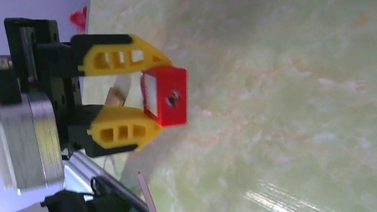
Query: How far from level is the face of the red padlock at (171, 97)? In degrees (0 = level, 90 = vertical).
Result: 67 degrees.
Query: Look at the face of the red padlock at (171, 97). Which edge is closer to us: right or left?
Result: Left.
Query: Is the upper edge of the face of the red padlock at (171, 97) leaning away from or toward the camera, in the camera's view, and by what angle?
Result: Toward by 10 degrees.
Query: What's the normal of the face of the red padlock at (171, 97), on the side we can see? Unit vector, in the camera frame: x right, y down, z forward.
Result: (0.38, 0.19, -0.91)
